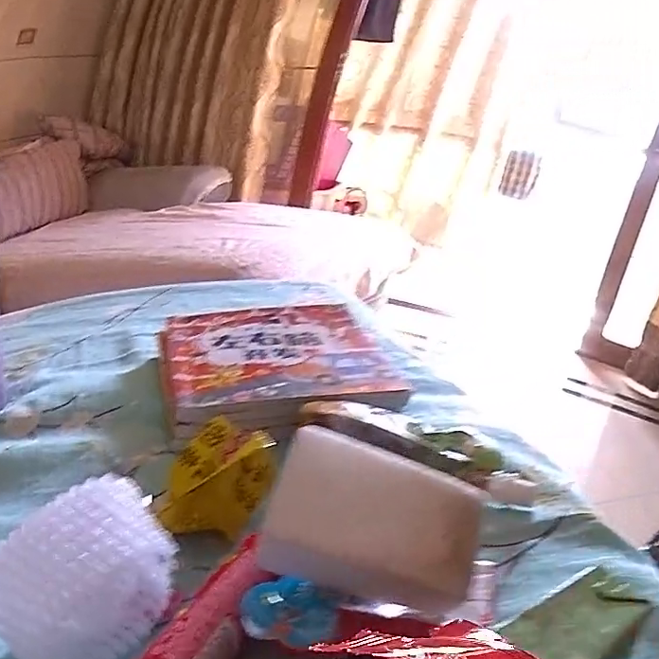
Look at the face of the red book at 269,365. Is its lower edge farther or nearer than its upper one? Nearer.
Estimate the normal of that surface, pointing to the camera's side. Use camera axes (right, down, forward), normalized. (0.13, -0.93, -0.34)
